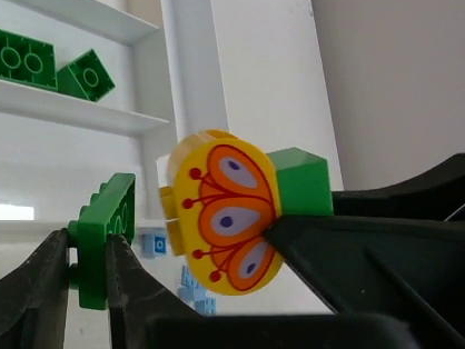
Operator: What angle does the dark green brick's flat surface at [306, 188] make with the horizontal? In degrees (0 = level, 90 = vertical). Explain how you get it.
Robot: Normal (right, down, forward): (0.21, 0.14, -0.97)
Up: (0.85, -0.19, -0.49)
Result: 51°
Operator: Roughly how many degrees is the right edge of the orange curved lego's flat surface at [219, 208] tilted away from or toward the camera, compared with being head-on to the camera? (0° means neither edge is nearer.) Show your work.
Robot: Normal (right, down, forward): (0.24, 0.15, -0.96)
Result: away by 12°
